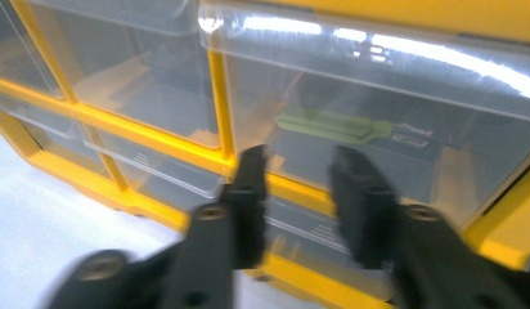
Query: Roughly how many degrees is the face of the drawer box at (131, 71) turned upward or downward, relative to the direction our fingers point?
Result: 24 degrees downward.
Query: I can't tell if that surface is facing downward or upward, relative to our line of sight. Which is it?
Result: Downward.
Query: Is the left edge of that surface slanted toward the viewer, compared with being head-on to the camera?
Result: No.
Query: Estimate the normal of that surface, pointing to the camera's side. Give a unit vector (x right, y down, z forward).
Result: (-0.43, 0.61, -0.67)
